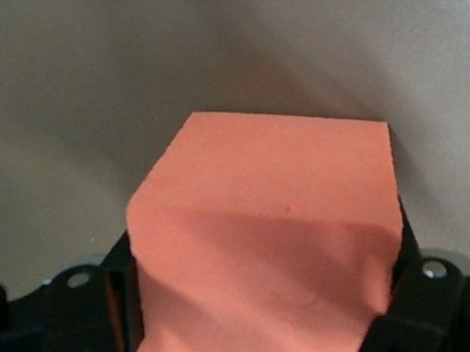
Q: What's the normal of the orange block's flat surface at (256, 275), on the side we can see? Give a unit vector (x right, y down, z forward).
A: x=-0.21, y=0.43, z=-0.88
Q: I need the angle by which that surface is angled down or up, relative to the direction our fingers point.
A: down by 3°
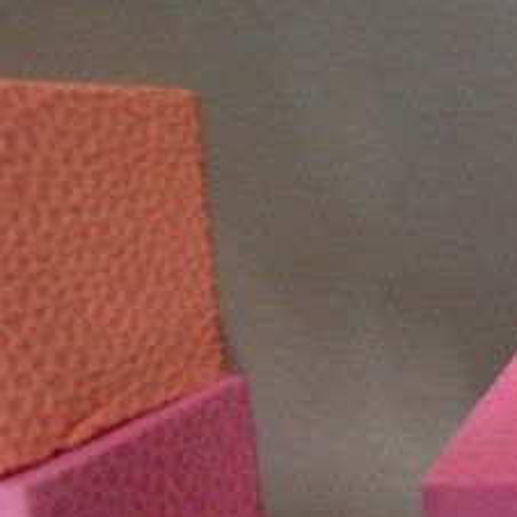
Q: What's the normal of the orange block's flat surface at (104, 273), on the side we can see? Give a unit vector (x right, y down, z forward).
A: x=0.88, y=-0.07, z=-0.47
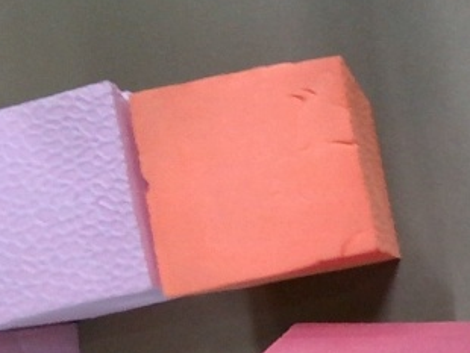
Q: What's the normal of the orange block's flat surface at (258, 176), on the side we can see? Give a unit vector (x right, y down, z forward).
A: x=-0.33, y=-0.16, z=-0.93
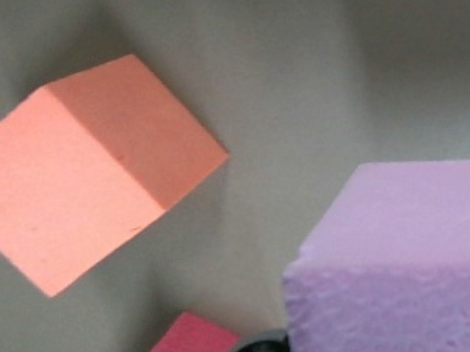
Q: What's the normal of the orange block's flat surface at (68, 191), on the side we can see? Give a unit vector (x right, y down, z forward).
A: x=-0.34, y=0.33, z=-0.88
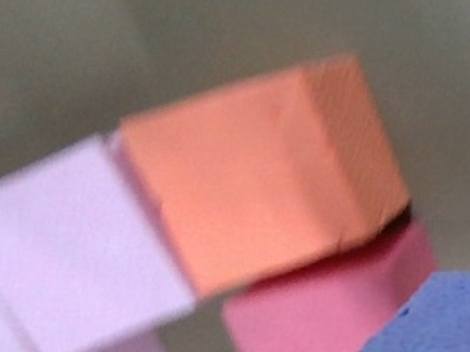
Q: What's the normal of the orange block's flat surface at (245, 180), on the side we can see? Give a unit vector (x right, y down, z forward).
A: x=-0.42, y=0.20, z=-0.88
